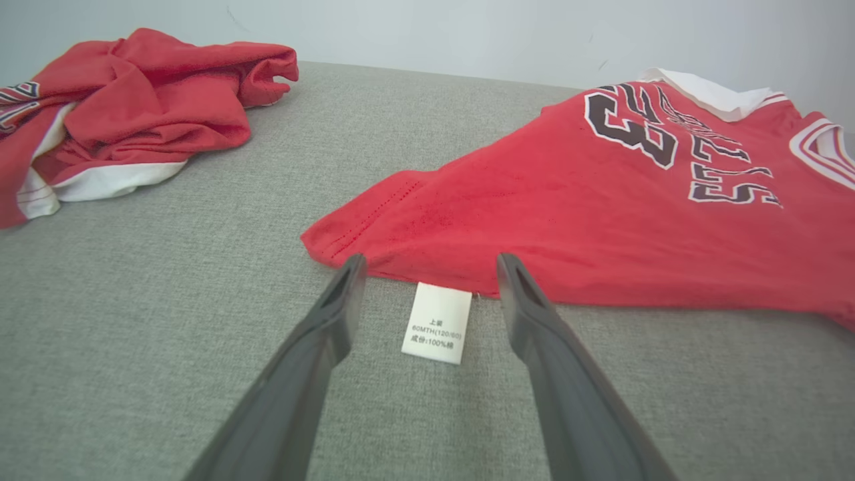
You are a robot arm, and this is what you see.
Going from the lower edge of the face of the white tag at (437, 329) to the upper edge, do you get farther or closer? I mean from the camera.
Farther
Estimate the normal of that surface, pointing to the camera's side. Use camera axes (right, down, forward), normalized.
[0.06, -0.60, -0.79]
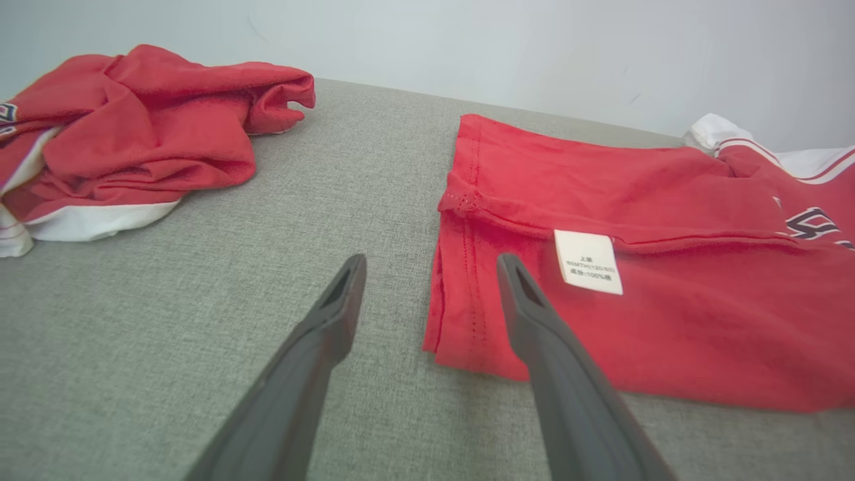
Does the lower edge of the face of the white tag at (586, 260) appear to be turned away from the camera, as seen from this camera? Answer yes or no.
No
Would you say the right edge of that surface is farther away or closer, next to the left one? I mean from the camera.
Farther away
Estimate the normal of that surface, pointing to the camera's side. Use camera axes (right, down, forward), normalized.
[0.12, -0.69, -0.71]
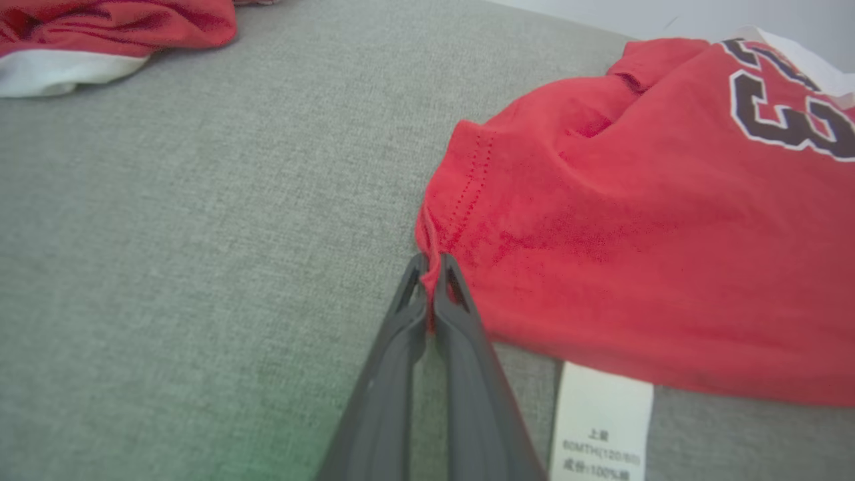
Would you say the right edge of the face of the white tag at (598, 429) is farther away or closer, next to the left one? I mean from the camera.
Farther away
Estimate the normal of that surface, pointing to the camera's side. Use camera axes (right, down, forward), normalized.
[0.09, -0.49, -0.87]
